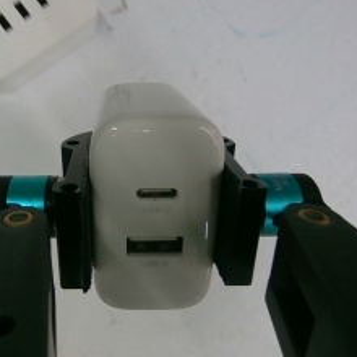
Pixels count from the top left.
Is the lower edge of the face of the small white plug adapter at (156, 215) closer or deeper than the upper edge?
Deeper
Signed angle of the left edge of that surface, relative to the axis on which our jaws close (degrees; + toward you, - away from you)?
0
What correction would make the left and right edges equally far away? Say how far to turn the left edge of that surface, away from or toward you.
Turn it away from me by 8 degrees
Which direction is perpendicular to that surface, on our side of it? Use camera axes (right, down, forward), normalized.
[0.18, 0.33, -0.93]
